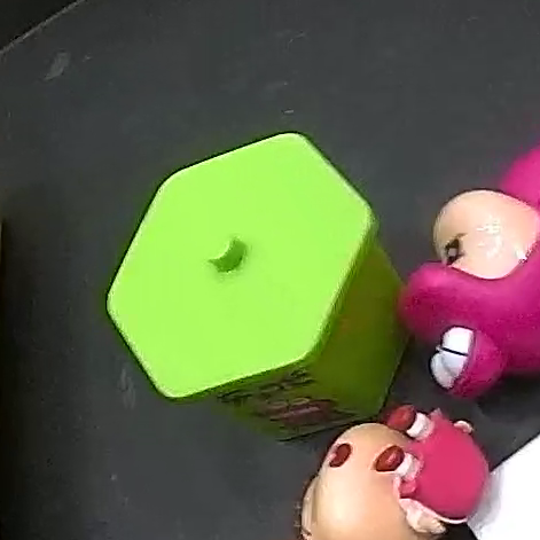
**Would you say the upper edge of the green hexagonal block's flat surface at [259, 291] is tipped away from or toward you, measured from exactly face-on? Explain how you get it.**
Normal (right, down, forward): [-0.41, -0.42, -0.81]
Result: away

